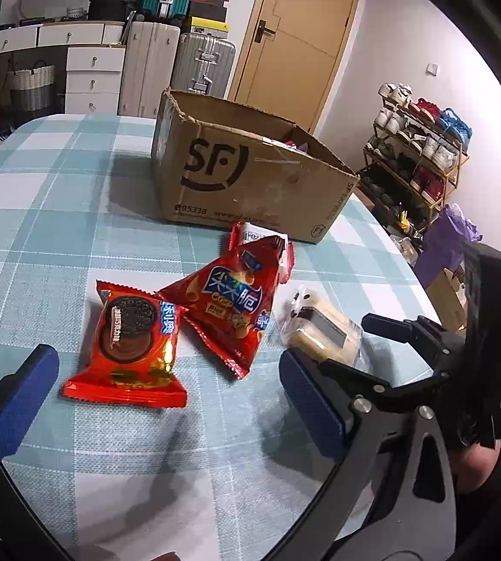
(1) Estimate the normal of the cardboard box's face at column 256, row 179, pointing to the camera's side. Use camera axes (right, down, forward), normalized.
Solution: [0.24, 0.77, -0.60]
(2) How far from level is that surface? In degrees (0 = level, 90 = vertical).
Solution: 89°
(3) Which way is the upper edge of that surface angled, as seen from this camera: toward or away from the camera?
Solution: toward the camera
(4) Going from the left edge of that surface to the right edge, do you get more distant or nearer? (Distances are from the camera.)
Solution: more distant
